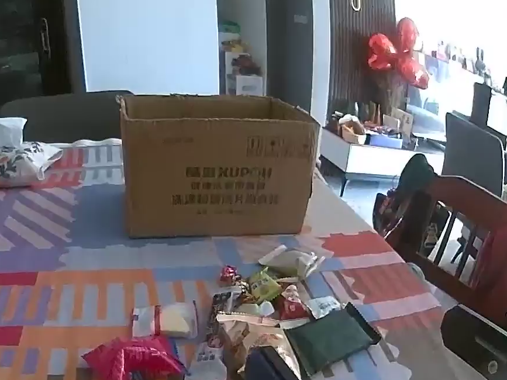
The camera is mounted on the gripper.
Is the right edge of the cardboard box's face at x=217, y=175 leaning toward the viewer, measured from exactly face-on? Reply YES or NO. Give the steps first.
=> Normal (right, down, forward): (0.30, 0.45, -0.84)
Result: NO
